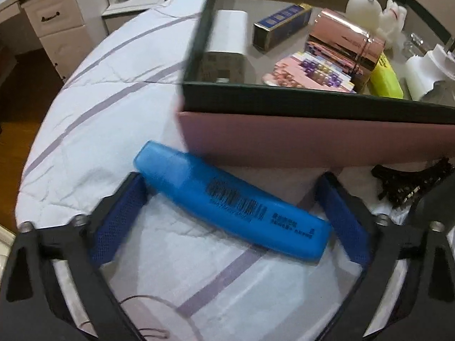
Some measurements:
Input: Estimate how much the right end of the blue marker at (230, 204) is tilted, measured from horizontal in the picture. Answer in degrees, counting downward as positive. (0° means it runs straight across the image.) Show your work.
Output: Ends: right (327, 243); left (138, 152)
Result: 26
